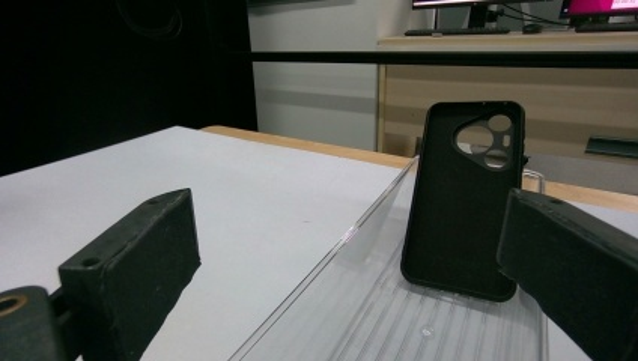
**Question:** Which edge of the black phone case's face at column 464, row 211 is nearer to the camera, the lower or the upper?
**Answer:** The lower edge

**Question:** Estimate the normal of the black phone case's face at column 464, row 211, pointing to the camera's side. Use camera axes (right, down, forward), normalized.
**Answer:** [-0.29, -0.45, -0.84]

